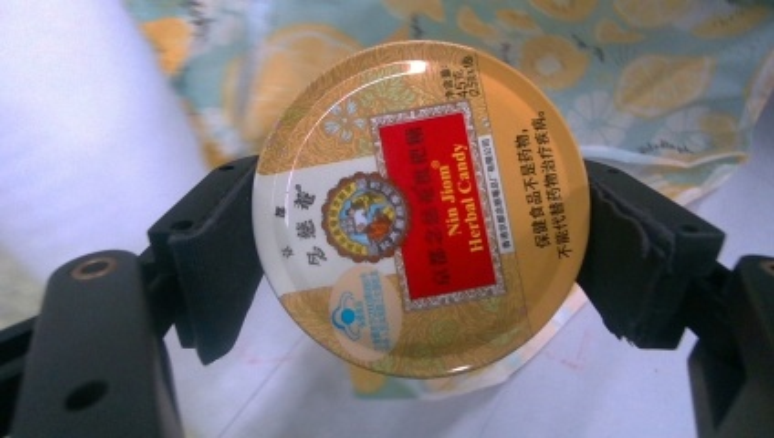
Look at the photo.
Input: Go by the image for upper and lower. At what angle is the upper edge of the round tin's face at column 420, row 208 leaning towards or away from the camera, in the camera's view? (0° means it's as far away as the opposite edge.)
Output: 4 deg away from the camera
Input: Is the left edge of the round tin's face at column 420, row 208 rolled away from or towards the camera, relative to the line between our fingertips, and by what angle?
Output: 1 deg away from the camera
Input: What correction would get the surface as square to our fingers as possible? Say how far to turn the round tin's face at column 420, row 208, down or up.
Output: Turn it 20 deg down
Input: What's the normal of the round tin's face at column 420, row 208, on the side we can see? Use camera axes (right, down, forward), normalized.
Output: (-0.01, -0.05, -1.00)
